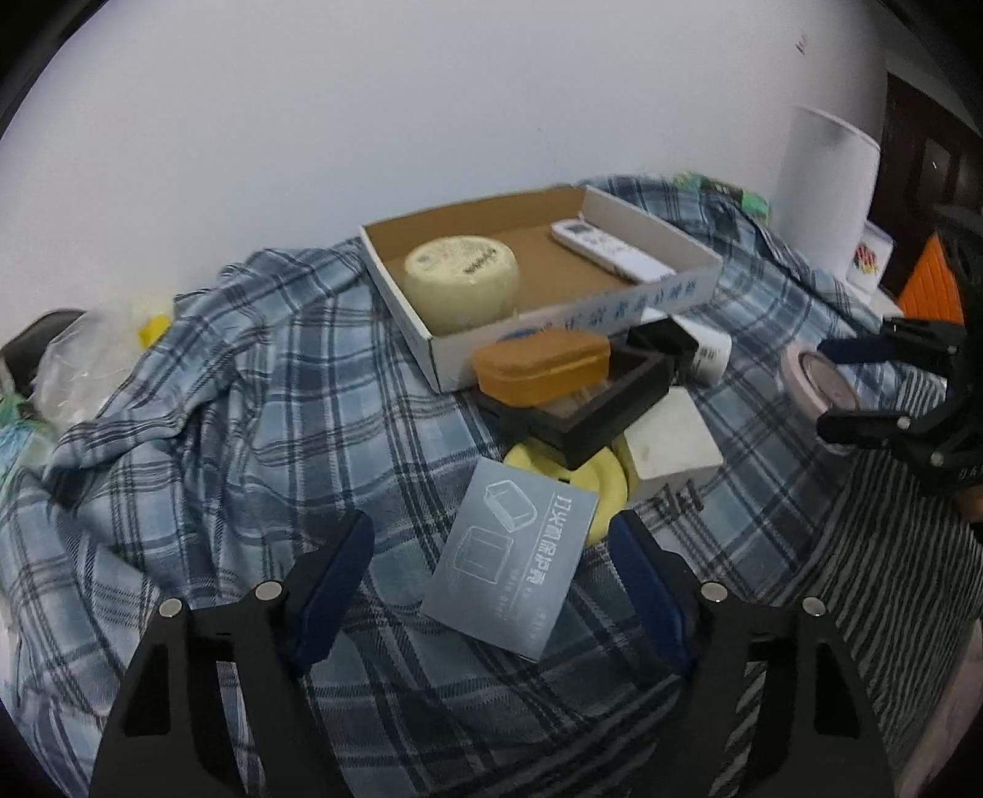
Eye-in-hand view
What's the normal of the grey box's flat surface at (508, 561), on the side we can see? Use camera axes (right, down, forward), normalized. x=-0.16, y=-0.44, z=-0.88
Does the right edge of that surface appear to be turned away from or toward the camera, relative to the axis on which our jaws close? Toward the camera
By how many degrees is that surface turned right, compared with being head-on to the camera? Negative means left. -7
